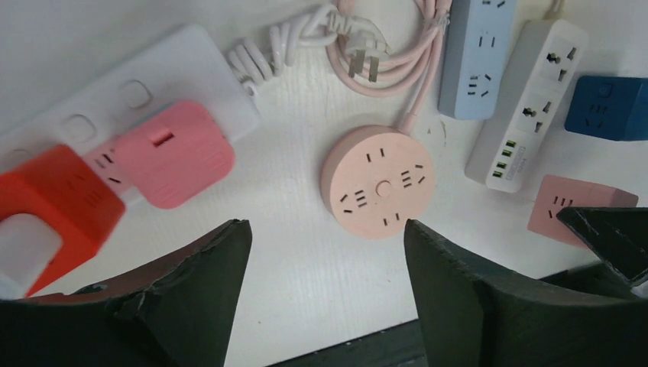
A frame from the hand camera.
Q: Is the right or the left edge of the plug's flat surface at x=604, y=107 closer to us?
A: Right.
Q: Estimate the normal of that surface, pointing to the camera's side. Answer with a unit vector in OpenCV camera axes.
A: x=-0.96, y=0.04, z=-0.28
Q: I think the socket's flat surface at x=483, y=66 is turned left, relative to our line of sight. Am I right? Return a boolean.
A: False
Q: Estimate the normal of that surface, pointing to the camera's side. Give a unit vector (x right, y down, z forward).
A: x=0.27, y=0.35, z=-0.90
